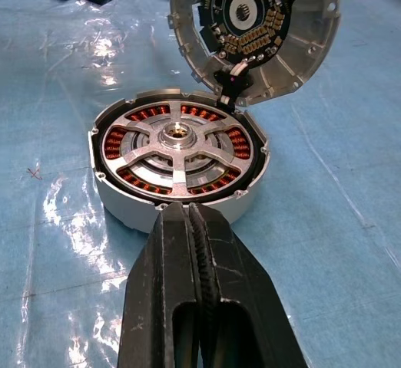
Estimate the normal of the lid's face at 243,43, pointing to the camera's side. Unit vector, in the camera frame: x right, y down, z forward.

x=-0.60, y=0.47, z=-0.64

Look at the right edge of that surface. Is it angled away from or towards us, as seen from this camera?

Towards.

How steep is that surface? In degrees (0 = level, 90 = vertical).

84 degrees.

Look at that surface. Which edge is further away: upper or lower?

Lower.

